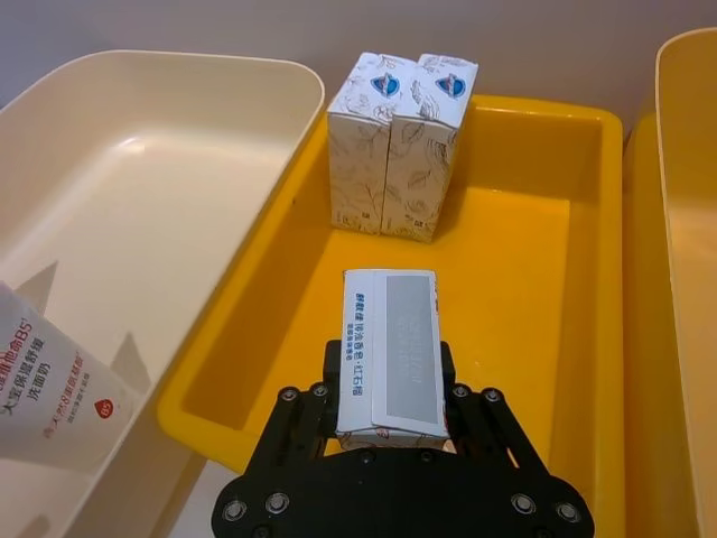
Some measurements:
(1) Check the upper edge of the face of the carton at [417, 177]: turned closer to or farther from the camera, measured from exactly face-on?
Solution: Closer.
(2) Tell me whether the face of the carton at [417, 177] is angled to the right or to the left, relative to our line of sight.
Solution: Left.
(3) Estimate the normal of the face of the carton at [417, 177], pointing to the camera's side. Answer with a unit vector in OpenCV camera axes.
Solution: [-0.29, 0.79, -0.54]
